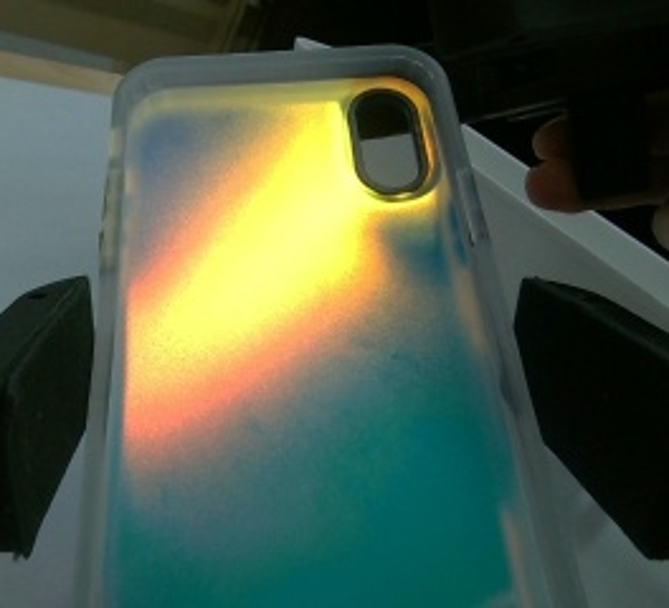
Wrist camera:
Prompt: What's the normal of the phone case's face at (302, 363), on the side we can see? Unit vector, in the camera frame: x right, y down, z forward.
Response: x=0.11, y=-0.42, z=-0.90

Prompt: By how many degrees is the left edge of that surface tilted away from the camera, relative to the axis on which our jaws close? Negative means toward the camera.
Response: 2

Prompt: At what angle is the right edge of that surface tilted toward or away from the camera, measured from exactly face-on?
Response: away by 4°

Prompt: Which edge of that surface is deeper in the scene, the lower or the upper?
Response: upper

